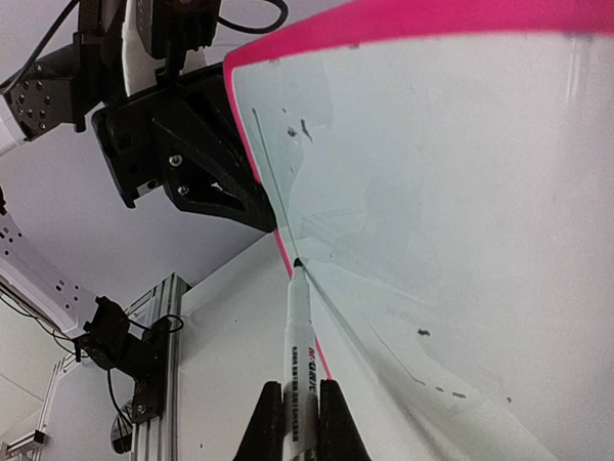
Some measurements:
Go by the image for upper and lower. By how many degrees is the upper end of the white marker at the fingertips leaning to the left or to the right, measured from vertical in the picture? 1° left
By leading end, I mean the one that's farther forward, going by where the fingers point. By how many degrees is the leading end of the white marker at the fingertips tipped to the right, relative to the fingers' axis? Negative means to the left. -1
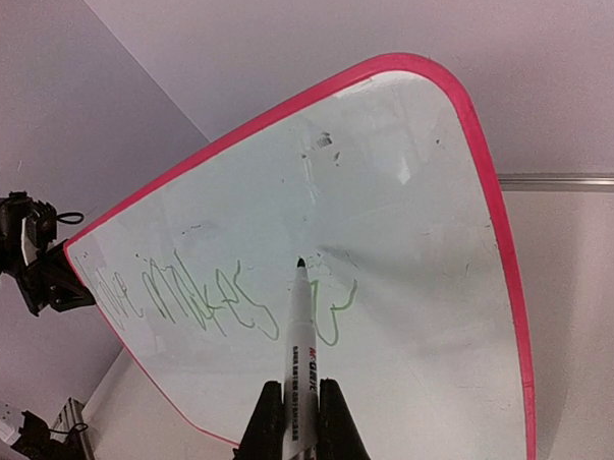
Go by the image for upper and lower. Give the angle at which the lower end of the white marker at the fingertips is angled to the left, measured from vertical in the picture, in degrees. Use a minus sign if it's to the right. 0
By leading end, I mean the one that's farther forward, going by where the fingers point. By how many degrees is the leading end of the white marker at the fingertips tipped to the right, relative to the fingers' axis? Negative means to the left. 0
